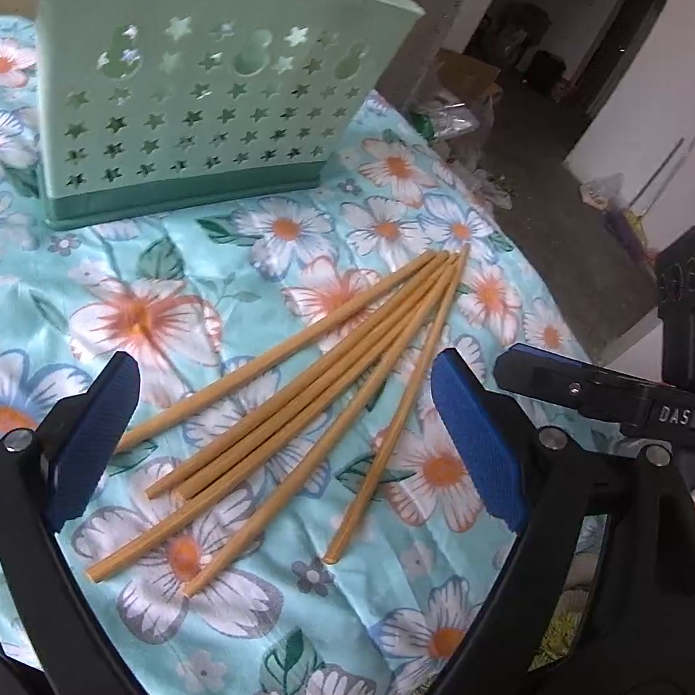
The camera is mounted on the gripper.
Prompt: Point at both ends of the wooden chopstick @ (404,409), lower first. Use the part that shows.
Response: (325,562) and (465,245)

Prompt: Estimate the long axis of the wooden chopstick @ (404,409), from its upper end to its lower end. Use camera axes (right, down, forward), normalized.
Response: [-0.40, 0.68, -0.61]

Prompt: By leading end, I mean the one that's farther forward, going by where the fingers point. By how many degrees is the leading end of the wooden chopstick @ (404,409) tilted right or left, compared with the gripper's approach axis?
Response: Right by 32°.

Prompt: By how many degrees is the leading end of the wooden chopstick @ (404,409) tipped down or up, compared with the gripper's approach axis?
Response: Up by 22°.

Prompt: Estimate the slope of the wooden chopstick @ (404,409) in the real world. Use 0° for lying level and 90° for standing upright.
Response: 1°.

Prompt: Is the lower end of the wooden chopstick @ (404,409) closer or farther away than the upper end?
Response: Closer.

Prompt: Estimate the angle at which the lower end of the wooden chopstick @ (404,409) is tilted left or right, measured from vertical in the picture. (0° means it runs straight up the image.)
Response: Left by 24°.

